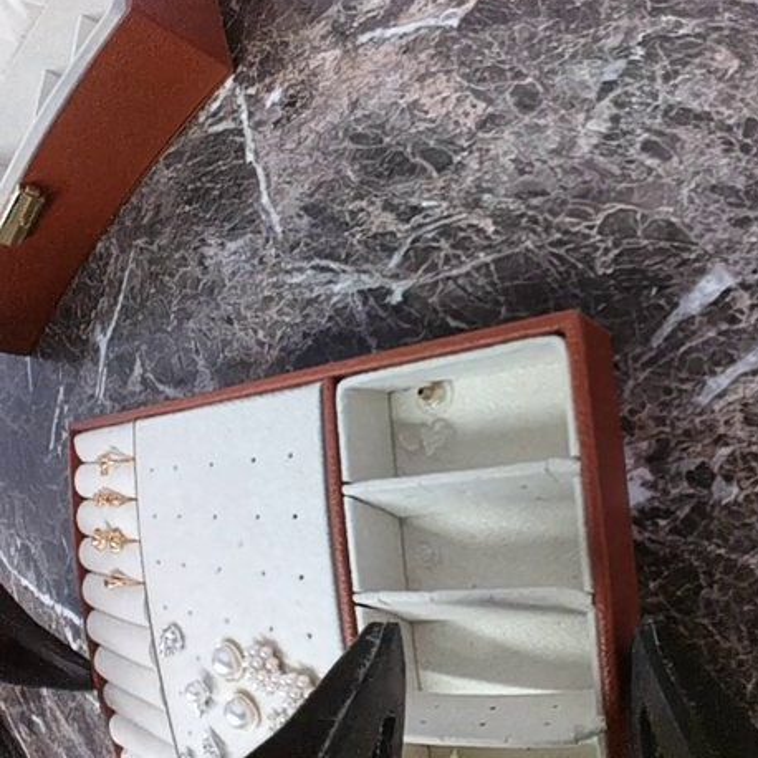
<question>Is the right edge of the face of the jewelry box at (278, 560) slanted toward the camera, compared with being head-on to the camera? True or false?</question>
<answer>true</answer>
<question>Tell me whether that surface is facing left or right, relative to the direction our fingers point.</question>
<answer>left</answer>
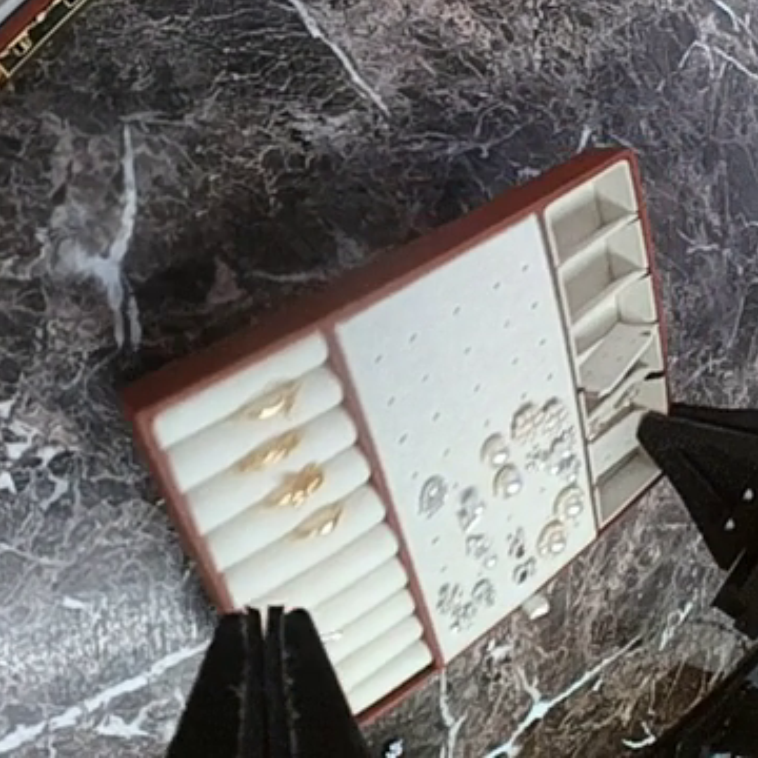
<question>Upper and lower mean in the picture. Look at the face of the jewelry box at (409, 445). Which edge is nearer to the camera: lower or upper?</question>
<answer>the upper edge</answer>
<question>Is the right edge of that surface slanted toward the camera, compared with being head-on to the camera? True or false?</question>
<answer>false</answer>
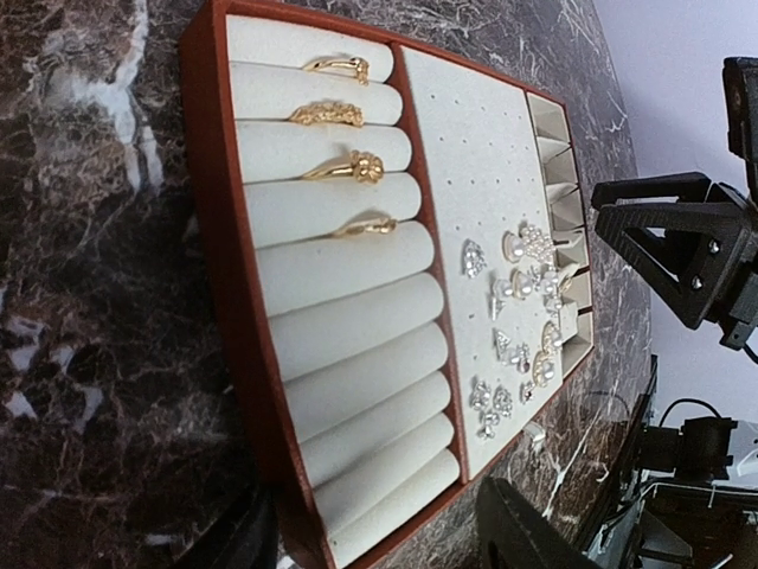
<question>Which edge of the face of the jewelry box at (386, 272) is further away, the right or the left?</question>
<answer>the right edge</answer>
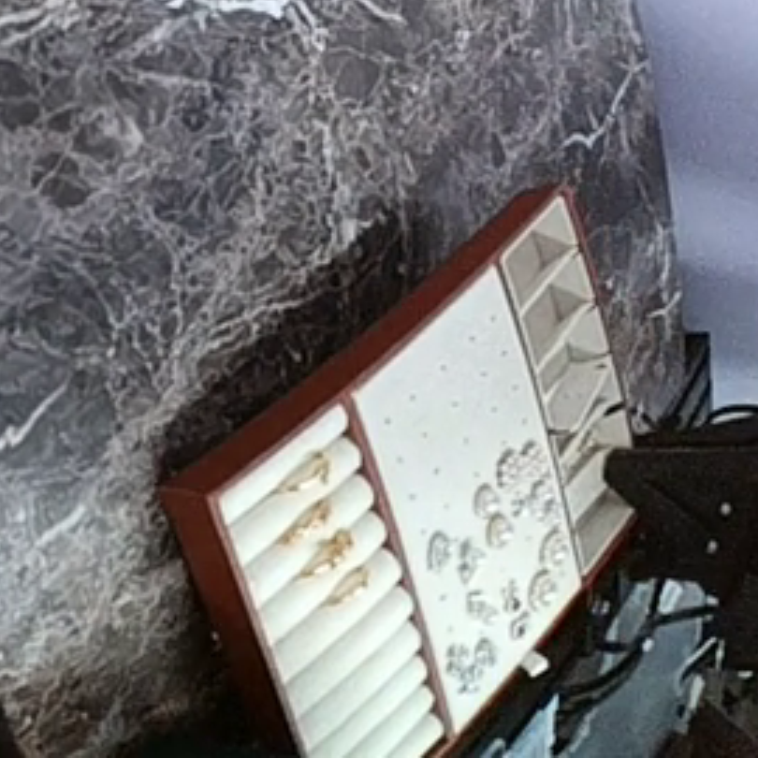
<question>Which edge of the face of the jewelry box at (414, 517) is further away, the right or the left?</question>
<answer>the right edge</answer>
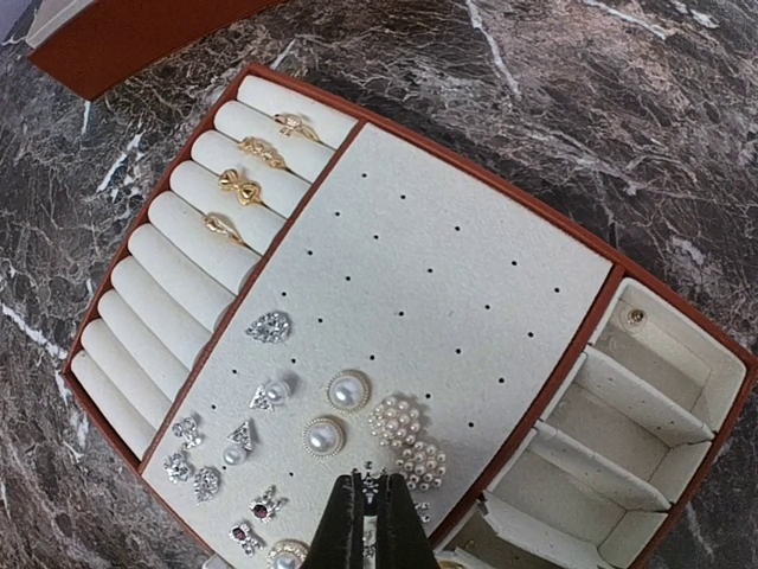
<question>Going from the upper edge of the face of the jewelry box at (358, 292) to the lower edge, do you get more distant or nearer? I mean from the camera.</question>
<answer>nearer</answer>
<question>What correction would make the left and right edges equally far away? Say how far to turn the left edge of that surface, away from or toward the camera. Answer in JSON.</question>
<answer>{"turn": "toward", "degrees": 15}</answer>
